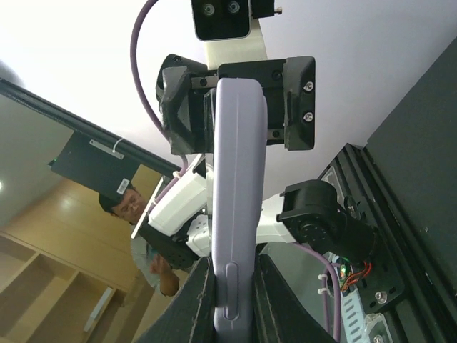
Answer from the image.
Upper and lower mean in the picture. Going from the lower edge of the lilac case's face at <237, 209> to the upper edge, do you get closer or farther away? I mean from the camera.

closer

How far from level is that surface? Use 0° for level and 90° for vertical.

89°

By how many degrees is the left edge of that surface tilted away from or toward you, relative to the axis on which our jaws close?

3° toward

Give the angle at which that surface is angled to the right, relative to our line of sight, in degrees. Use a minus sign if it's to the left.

4

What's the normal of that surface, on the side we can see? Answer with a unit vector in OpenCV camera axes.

x=0.04, y=0.10, z=-0.99

